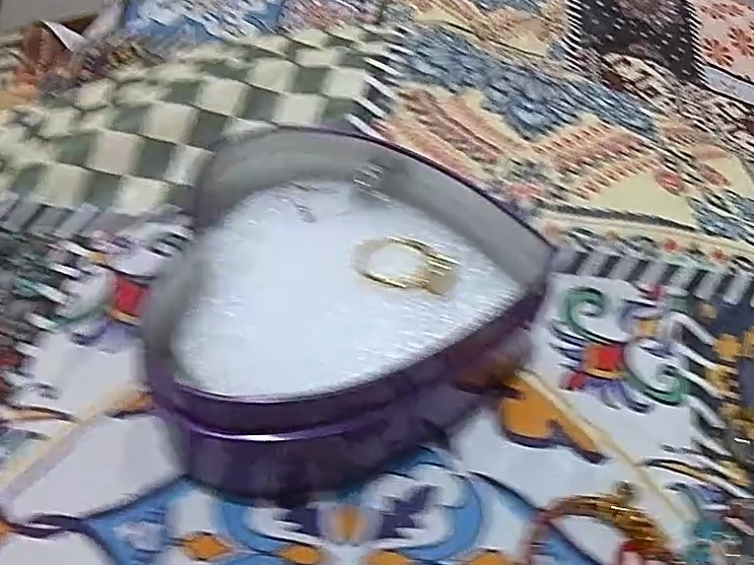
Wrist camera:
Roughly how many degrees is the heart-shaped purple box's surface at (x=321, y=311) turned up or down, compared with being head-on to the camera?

up by 47°

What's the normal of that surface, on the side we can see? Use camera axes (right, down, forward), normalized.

[0.02, -0.76, -0.65]

